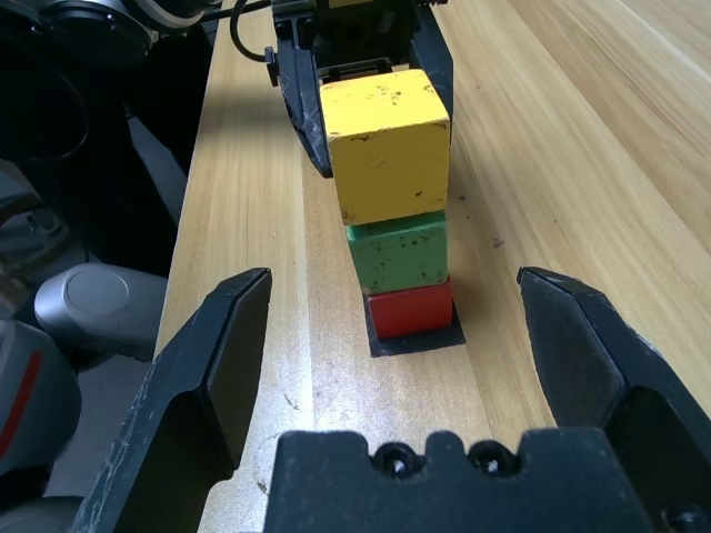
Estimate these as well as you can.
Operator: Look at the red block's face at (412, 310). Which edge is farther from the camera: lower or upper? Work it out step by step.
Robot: Normal (right, down, forward): (0.15, 0.73, -0.67)
Result: Lower
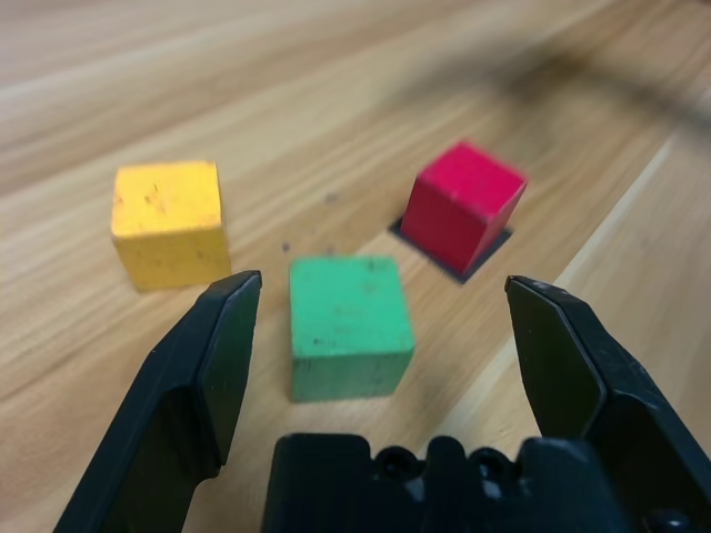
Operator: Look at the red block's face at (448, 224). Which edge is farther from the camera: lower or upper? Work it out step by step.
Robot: Normal (right, down, forward): (-0.64, 0.51, -0.58)
Result: Lower
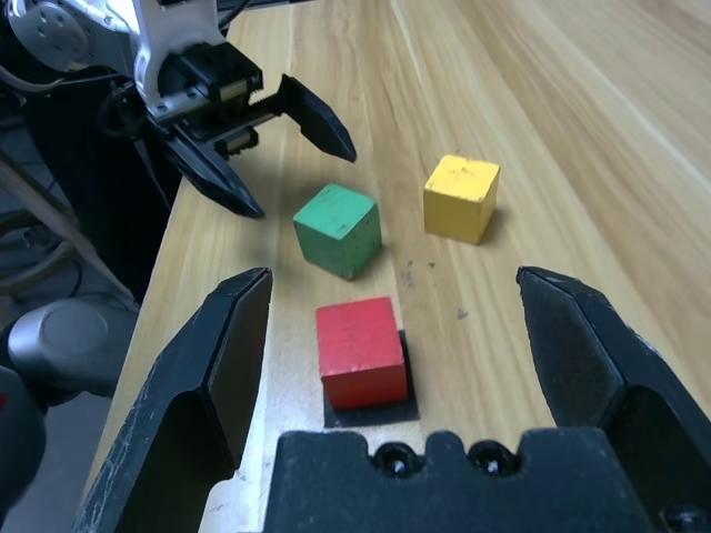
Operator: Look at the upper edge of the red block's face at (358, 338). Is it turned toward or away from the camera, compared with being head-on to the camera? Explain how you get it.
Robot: Normal (right, down, forward): (-0.10, -0.65, -0.76)
Result: Away
